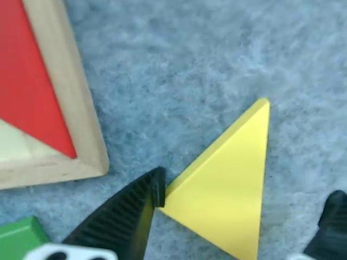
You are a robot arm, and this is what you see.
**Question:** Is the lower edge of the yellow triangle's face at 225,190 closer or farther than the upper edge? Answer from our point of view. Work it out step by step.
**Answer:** Normal (right, down, forward): (-0.02, 0.39, -0.92)
Result: Farther.

